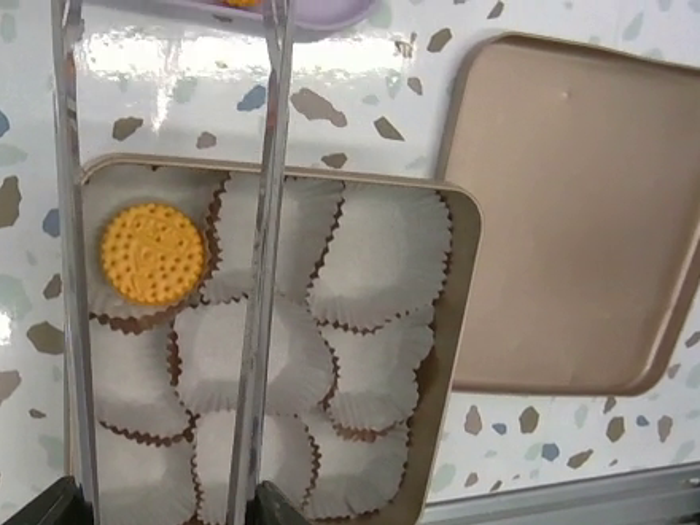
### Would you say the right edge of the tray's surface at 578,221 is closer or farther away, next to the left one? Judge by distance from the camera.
Farther away

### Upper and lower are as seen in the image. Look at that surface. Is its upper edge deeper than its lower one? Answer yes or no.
No

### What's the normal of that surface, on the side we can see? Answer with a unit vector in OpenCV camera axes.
x=0.42, y=0.15, z=-0.89

